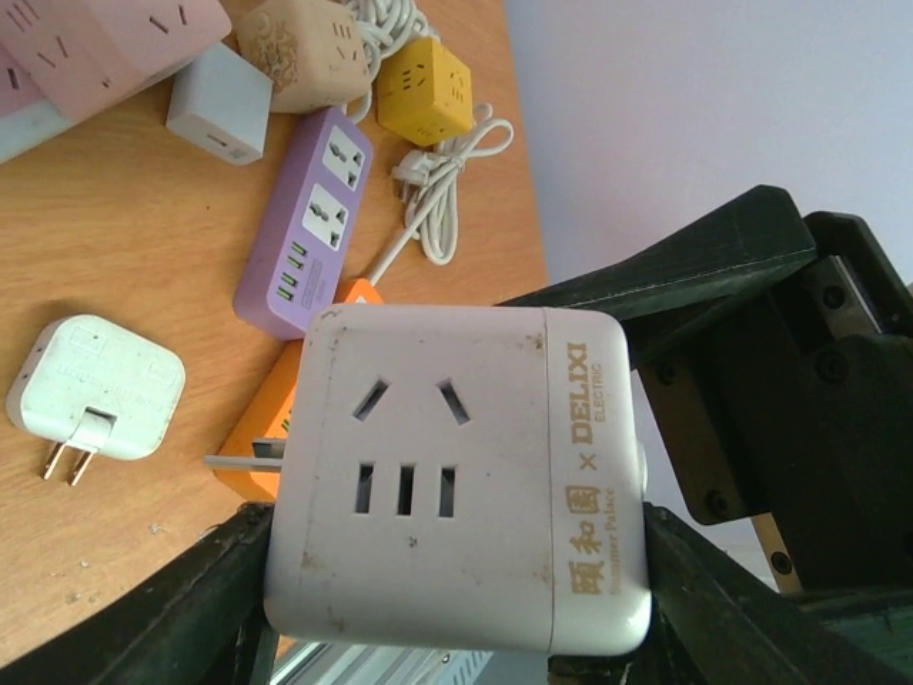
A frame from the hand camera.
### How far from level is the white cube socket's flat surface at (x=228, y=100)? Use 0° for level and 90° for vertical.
2 degrees.

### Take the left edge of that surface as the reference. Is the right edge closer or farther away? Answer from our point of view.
Farther away.

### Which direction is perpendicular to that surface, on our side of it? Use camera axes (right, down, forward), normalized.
(0.84, -0.05, -0.55)

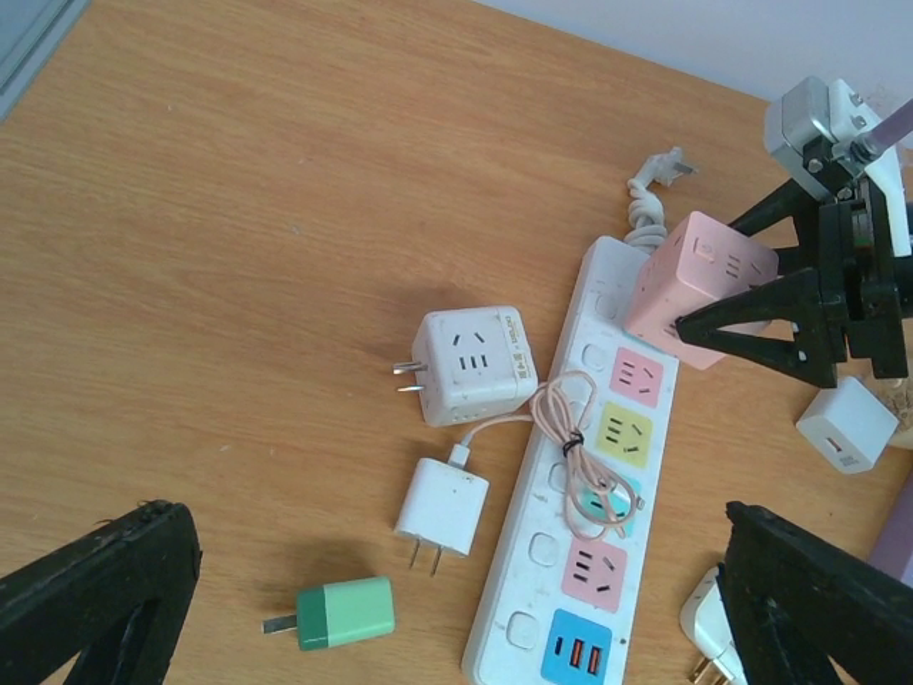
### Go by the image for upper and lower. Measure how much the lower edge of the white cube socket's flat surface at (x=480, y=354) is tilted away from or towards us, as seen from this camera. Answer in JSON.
{"direction": "towards", "degrees": 23}

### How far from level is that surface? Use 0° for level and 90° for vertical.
1 degree.

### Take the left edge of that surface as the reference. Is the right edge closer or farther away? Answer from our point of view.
Farther away.

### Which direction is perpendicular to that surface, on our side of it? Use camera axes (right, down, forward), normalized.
(0.23, -0.40, -0.89)

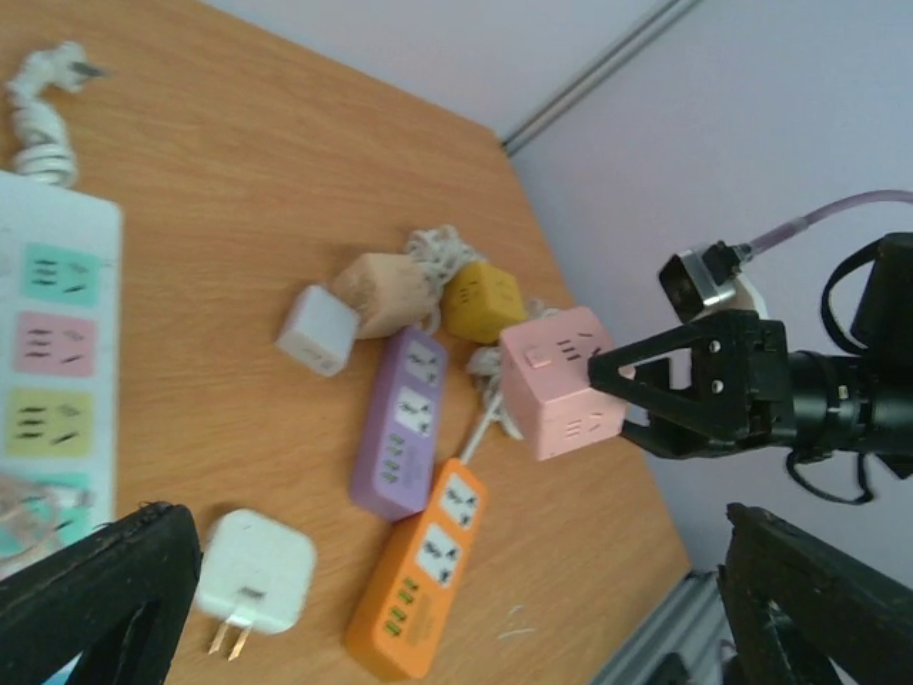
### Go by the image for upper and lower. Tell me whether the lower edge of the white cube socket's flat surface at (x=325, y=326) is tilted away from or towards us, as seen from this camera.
Towards.

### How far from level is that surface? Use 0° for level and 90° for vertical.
1 degree.

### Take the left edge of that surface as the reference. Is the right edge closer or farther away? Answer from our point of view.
Farther away.

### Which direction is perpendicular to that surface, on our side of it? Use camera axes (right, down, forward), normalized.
(0.67, -0.43, -0.60)

